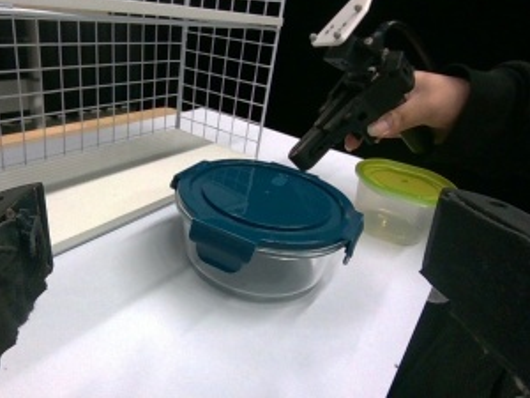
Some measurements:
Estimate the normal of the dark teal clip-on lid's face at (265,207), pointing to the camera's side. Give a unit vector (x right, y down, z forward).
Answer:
x=0.19, y=-0.87, z=-0.46
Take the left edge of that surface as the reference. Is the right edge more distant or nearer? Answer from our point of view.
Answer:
More distant
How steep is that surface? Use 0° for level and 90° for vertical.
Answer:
0 degrees
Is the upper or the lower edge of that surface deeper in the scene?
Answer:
The upper edge
